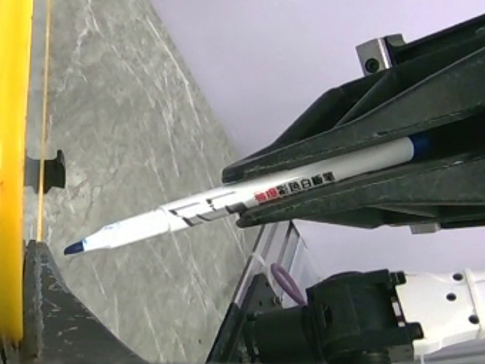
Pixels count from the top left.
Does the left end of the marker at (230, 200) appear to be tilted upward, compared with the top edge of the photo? no
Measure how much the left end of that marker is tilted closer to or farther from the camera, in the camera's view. 23 degrees closer to the camera
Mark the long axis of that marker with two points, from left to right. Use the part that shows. (63, 249) and (428, 142)
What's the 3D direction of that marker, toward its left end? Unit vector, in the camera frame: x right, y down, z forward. (-0.88, 0.27, -0.39)
